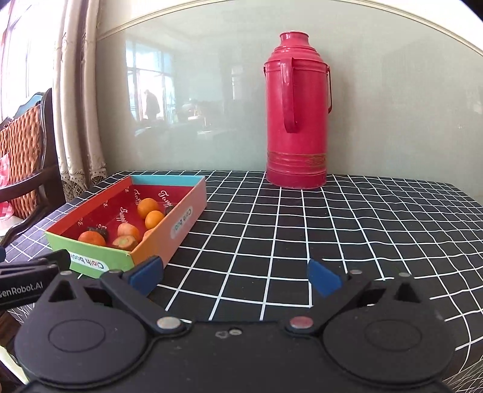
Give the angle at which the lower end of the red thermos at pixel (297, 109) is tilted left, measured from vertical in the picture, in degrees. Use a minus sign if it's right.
2
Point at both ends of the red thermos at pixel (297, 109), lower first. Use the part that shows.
(292, 188) and (298, 31)
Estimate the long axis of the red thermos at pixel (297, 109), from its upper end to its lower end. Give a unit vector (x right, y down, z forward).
x=-0.01, y=0.91, z=0.41
